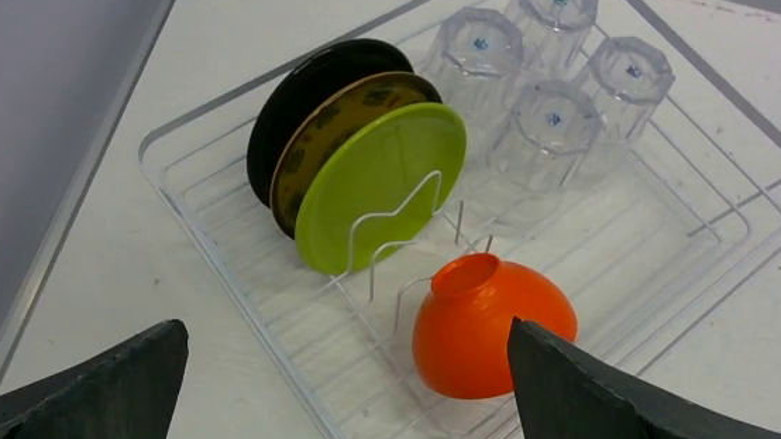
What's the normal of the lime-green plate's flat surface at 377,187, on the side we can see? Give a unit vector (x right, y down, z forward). [0.63, 0.59, -0.51]
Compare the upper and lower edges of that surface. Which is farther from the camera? Lower.
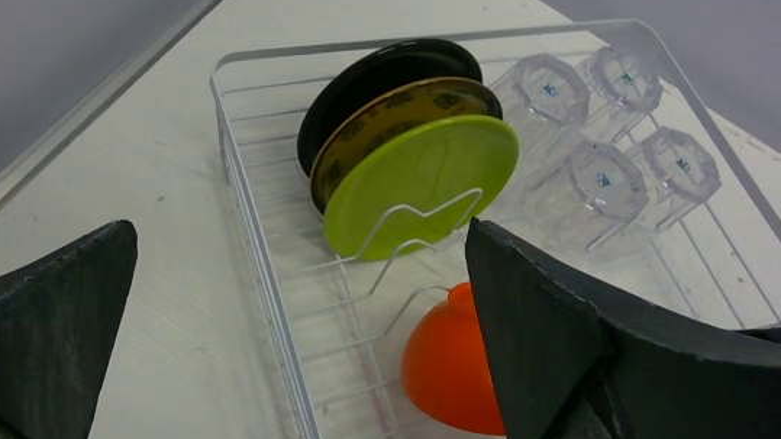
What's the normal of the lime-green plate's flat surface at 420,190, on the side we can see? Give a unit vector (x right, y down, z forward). [0.45, 0.73, -0.51]
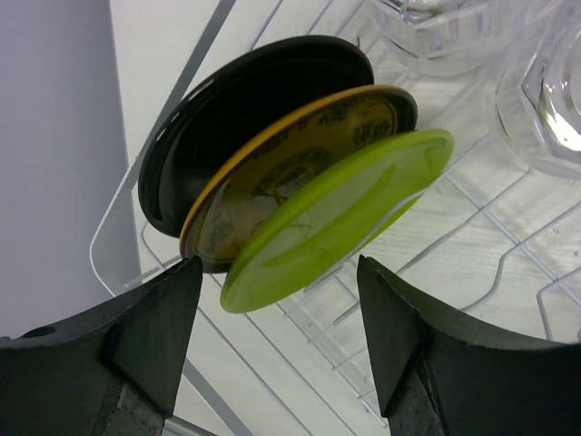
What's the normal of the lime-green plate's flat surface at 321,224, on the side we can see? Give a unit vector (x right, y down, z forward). [0.47, 0.75, -0.47]
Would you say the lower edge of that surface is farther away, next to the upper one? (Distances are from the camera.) Yes.
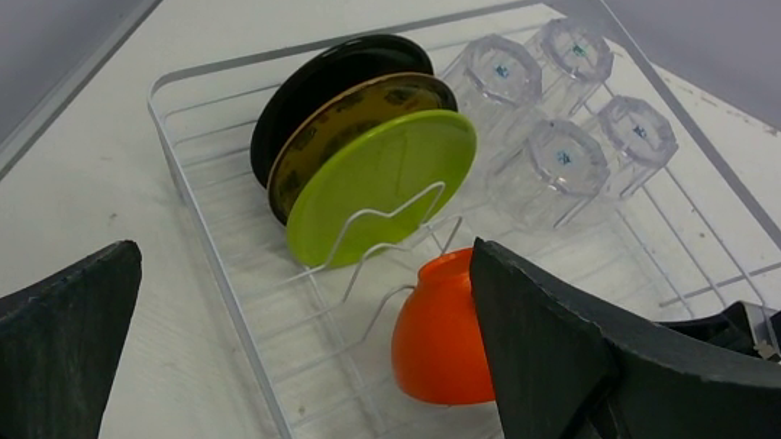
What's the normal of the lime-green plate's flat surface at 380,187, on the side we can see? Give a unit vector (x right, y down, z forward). [0.54, 0.71, -0.45]
